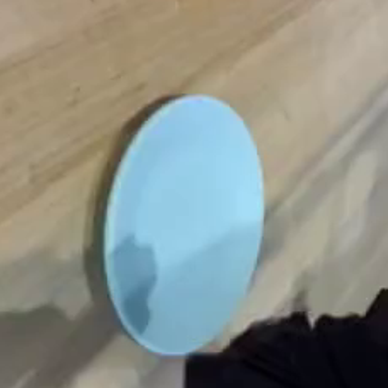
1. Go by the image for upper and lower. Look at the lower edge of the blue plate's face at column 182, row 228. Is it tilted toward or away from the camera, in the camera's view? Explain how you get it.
Normal (right, down, forward): x=0.79, y=0.07, z=-0.61
Result: away
